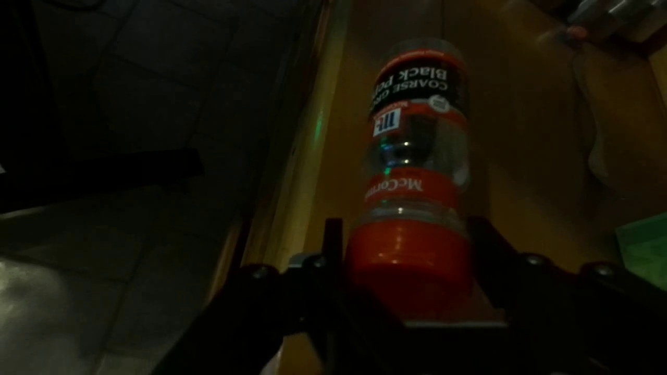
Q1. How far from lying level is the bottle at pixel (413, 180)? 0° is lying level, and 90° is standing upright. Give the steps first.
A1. Ends: upper (422, 38); lower (404, 318)
Axis, lower to upper (right, down, forward): (0.16, -0.83, 0.53)
Up: (0.38, -0.41, -0.83)
Result: 2 deg

